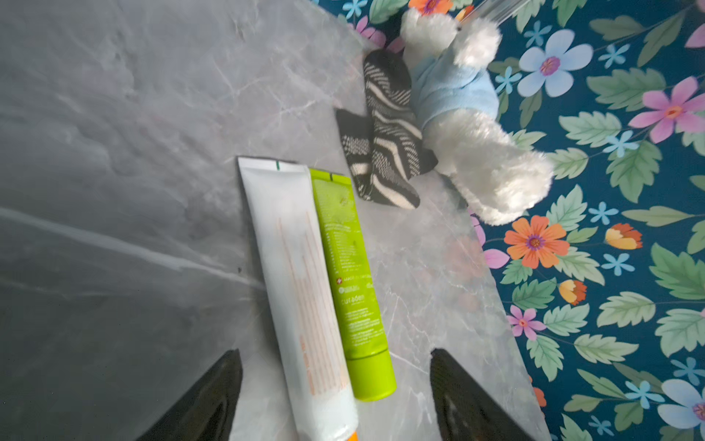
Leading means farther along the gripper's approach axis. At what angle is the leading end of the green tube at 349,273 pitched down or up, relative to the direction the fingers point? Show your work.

Ends: upper 325,165; lower 376,400
Axis, lower to upper (right, down, forward): [-0.23, -0.91, 0.35]
Fingers: [-0.04, -0.45, 0.89]
Result: 42 deg up

